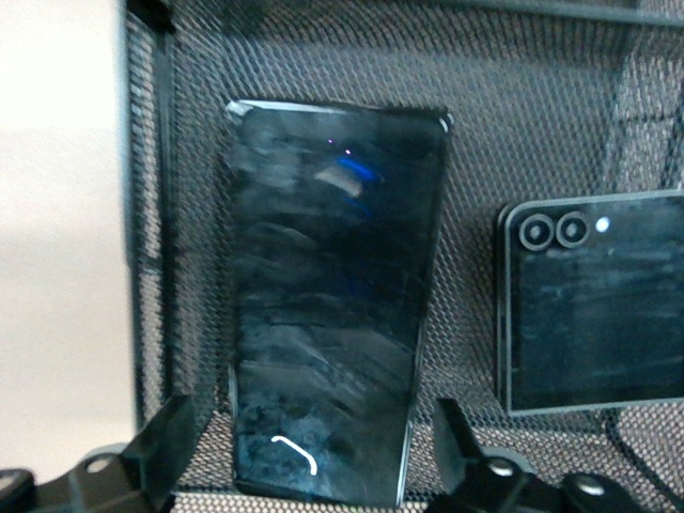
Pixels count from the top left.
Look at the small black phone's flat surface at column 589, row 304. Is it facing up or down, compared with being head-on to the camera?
Down

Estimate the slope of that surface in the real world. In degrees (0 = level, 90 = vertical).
1°

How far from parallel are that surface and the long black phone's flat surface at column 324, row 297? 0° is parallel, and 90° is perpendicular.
1°

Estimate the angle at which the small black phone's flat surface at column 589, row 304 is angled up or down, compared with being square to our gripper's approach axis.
5° down

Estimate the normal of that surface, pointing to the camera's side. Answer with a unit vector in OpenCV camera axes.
(-0.02, 0.20, -0.98)

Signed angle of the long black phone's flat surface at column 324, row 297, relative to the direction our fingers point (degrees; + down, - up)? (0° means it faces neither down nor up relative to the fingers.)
5

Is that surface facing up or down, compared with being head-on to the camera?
Down

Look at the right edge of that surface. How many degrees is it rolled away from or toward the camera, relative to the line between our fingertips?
3° toward

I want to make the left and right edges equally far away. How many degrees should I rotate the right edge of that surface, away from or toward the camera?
Turn it 5° away from the camera

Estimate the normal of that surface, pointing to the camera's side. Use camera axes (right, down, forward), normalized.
(-0.05, 0.20, -0.98)

